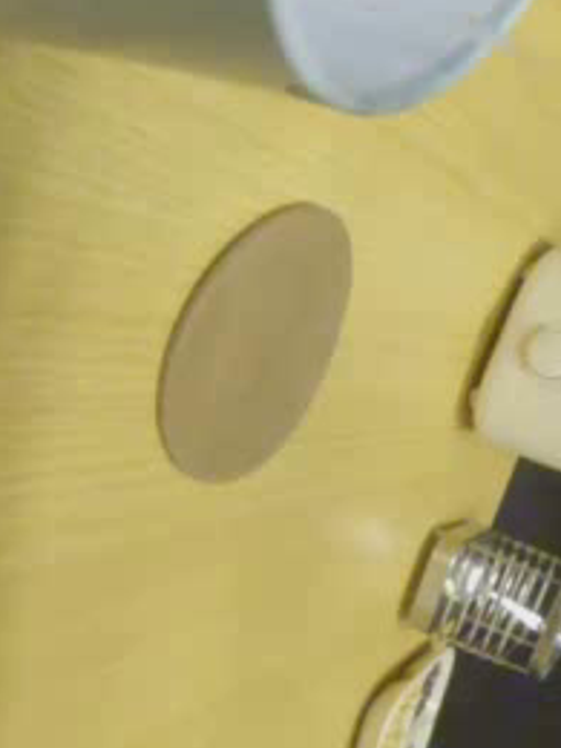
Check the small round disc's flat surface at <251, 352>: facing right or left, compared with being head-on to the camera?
Right
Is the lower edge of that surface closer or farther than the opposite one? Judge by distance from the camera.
Farther
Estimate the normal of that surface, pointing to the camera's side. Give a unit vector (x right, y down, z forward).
(0.81, 0.39, -0.45)
